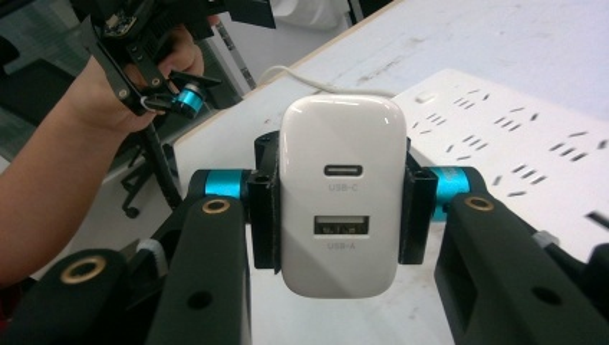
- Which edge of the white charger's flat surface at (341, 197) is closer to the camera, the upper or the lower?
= upper
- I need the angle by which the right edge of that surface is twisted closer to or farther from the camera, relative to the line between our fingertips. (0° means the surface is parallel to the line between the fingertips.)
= 3 degrees closer
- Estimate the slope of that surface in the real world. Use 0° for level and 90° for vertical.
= 62 degrees
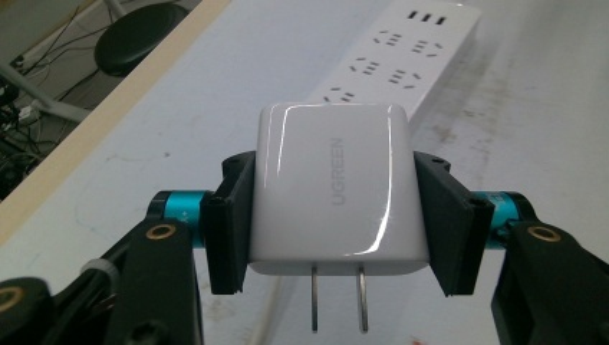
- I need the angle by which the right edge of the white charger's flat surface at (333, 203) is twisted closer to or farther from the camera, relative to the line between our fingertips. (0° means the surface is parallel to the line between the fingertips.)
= 4 degrees closer
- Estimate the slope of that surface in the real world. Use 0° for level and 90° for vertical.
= 12 degrees
